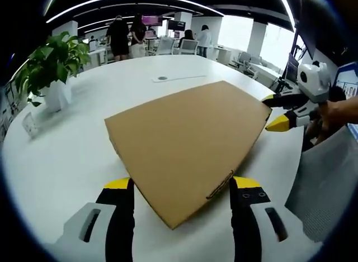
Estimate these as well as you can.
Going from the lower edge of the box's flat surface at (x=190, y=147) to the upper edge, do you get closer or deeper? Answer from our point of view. deeper
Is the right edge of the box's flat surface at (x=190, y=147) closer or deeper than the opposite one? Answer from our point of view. deeper
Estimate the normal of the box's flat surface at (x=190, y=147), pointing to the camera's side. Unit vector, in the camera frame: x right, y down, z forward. x=0.08, y=-0.66, z=-0.75
